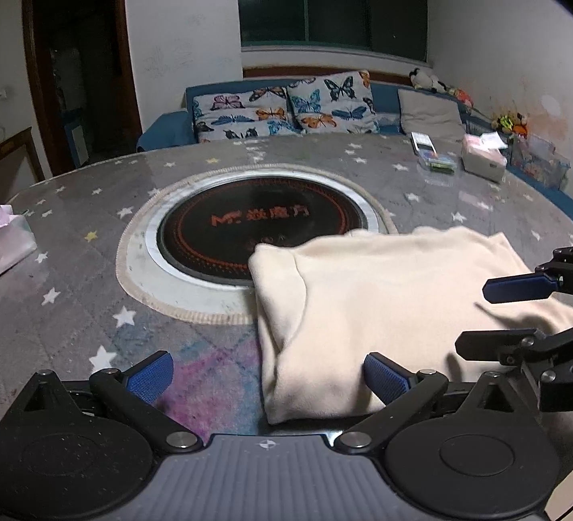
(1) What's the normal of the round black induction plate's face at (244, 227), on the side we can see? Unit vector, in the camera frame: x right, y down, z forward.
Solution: (0.00, -0.78, -0.62)
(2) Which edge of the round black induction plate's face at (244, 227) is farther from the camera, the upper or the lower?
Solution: The upper edge.
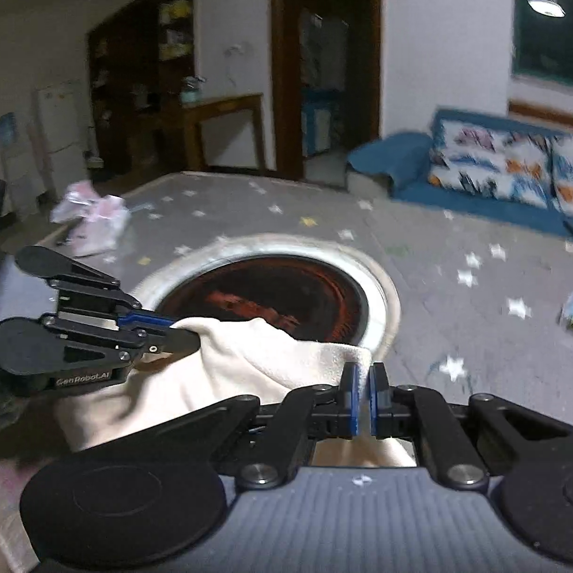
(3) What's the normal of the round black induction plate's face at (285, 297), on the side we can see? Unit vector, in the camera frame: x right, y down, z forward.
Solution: (-0.12, -0.82, -0.57)
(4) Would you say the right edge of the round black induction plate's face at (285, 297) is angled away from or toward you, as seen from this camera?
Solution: Toward me.
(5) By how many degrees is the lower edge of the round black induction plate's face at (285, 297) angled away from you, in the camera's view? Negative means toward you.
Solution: -54
